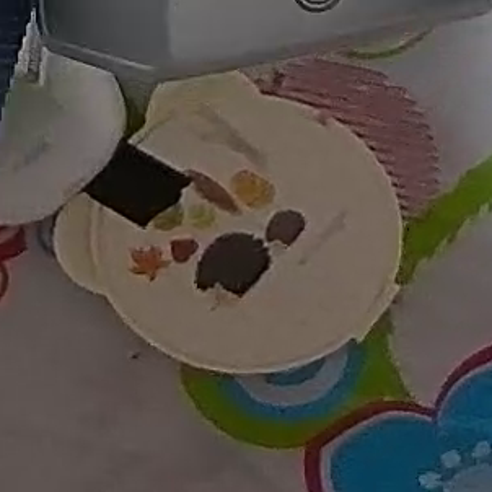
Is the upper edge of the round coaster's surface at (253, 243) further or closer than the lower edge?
closer
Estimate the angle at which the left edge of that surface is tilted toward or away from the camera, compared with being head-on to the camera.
2 deg away
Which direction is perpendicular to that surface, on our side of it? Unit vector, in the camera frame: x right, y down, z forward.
[-0.04, 0.17, -0.99]
